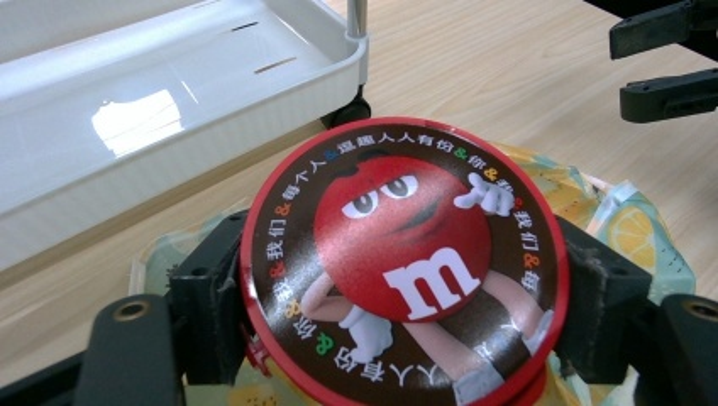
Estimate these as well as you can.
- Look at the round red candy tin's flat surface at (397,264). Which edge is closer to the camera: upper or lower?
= the lower edge
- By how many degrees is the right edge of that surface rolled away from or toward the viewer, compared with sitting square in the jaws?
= 0 degrees
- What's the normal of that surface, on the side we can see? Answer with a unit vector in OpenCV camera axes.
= x=0.01, y=-0.48, z=-0.88
